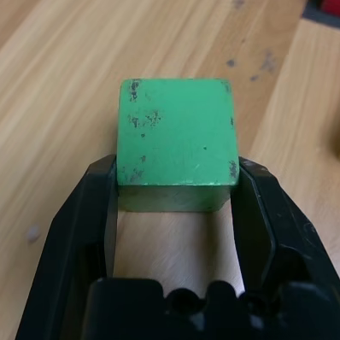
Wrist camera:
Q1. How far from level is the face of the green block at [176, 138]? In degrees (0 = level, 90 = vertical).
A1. 5°

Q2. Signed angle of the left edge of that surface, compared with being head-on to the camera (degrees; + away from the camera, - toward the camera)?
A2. -5

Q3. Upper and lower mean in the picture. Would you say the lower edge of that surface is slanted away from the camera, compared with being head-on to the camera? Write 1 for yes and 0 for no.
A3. 0

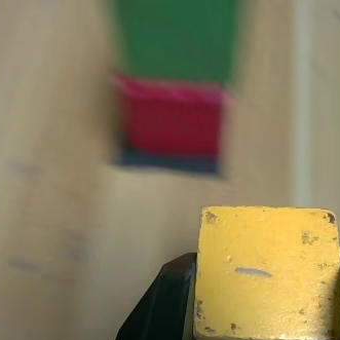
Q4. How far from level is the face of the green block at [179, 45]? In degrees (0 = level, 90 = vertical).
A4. 89°

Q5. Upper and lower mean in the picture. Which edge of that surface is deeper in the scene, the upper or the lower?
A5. lower

